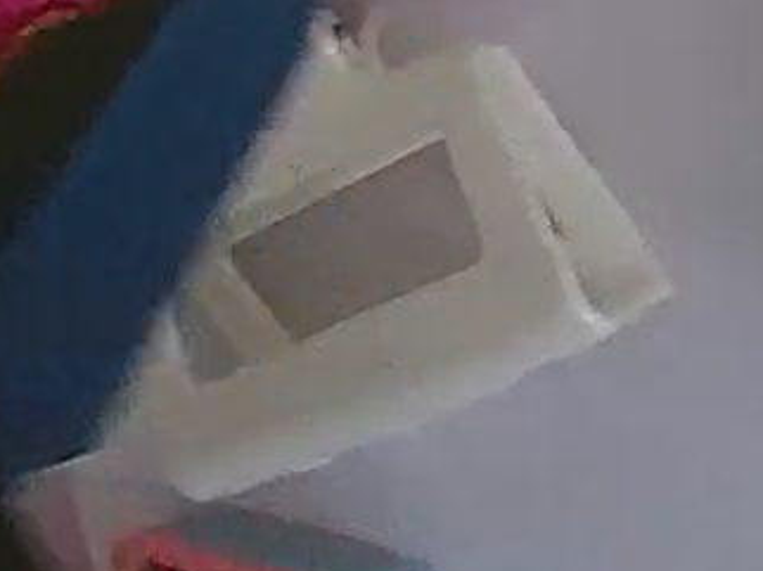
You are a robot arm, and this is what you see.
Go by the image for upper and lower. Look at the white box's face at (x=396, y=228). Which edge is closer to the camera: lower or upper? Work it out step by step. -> Normal (right, down, forward): x=-0.52, y=-0.20, z=-0.83
Result: Lower.
